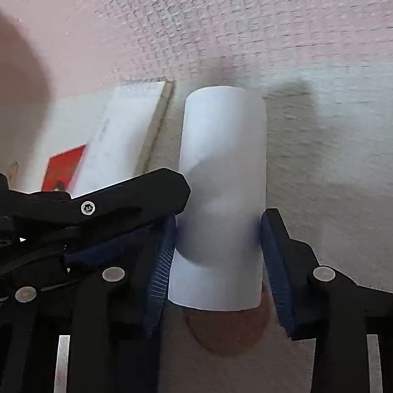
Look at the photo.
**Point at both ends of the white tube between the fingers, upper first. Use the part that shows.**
(225, 86) and (214, 310)

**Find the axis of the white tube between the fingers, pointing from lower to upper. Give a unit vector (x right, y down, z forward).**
(0.07, -0.98, 0.16)

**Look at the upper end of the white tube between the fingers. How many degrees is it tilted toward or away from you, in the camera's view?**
10° away

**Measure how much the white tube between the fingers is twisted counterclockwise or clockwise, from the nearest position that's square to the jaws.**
3° CW

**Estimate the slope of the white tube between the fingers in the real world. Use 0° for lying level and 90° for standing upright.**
5°

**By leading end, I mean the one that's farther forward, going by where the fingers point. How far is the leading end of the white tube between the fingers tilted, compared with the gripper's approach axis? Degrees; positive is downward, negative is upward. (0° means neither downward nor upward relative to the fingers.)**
-54

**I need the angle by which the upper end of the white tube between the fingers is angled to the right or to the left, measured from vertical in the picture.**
3° right

